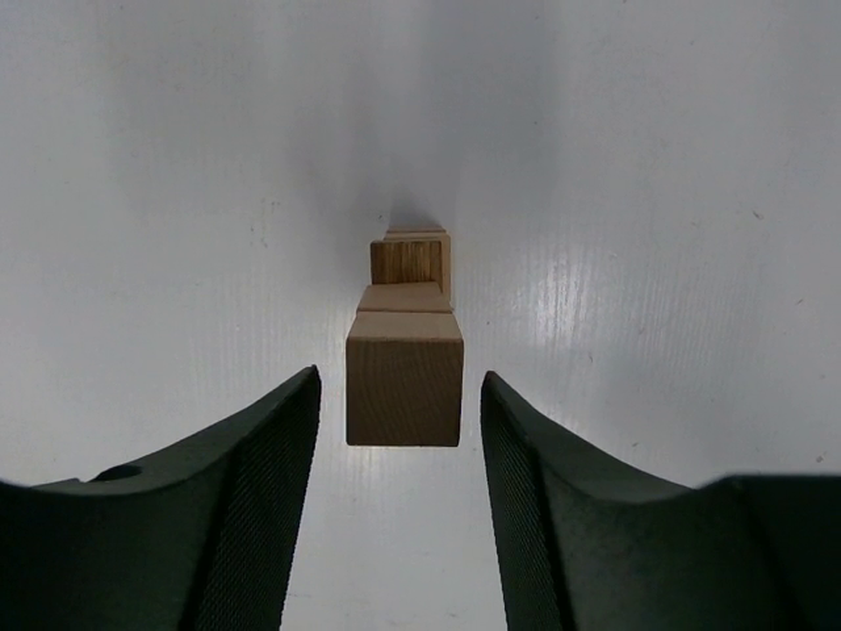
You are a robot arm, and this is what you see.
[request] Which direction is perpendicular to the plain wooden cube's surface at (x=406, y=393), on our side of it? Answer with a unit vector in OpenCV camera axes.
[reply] x=0.05, y=0.13, z=-0.99
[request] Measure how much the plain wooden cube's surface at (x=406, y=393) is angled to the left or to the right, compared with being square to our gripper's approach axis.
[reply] To the right by 4 degrees
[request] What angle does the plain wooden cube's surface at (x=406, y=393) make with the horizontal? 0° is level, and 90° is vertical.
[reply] 5 degrees
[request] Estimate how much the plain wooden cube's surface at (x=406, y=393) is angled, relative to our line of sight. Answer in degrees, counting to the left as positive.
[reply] -2
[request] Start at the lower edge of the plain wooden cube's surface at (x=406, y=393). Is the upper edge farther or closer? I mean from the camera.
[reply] Closer
